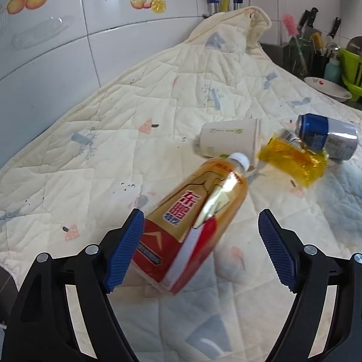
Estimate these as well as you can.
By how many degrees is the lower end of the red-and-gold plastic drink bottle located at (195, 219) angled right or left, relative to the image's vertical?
37 degrees left
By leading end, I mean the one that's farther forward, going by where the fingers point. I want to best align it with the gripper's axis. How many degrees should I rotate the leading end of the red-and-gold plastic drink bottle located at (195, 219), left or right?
Turn it 35 degrees left
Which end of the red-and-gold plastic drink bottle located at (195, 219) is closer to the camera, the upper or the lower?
Lower
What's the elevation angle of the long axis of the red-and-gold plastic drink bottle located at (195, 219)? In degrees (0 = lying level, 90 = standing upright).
3 degrees
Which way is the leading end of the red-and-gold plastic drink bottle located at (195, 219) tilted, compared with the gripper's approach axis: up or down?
Up
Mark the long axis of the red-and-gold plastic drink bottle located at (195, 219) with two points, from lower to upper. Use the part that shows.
(146, 281) and (242, 153)
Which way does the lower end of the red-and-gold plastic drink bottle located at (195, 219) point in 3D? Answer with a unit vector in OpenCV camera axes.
[-0.59, 0.63, -0.51]
